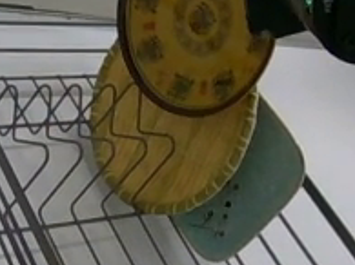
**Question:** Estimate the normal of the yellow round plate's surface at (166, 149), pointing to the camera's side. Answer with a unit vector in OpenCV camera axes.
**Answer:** x=-0.65, y=-0.15, z=-0.75

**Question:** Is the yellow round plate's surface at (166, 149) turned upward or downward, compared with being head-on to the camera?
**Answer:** Up

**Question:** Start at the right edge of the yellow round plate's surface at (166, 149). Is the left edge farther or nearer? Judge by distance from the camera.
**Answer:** Farther

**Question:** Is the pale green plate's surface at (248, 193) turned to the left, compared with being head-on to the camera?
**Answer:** Yes

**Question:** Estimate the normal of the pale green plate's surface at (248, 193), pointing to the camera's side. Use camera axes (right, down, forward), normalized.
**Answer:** x=-0.69, y=-0.02, z=-0.72

